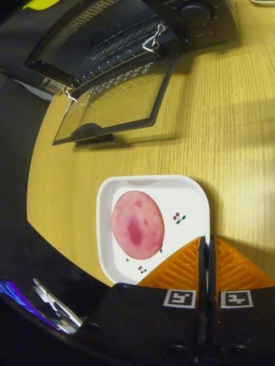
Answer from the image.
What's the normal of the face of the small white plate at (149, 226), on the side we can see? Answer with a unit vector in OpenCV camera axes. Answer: (-0.64, -0.09, -0.77)
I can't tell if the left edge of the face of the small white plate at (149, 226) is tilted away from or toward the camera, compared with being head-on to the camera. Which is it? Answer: away
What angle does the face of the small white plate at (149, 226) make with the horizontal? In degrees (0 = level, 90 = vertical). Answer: 6 degrees
